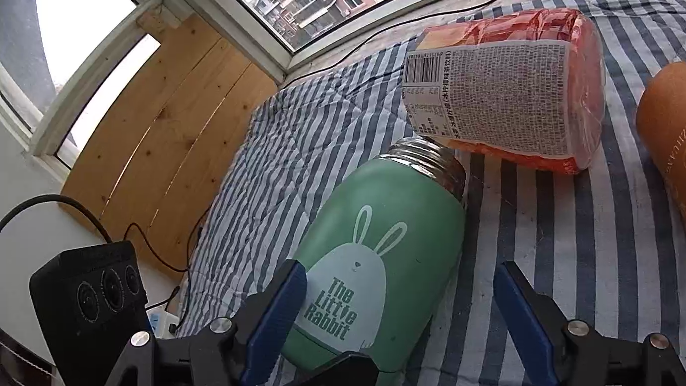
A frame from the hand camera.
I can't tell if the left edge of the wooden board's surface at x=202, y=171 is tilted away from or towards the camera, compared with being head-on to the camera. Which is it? towards the camera
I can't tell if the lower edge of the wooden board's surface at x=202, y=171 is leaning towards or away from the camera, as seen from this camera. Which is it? towards the camera
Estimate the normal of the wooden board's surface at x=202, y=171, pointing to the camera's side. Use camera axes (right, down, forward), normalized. x=0.63, y=-0.09, z=-0.77
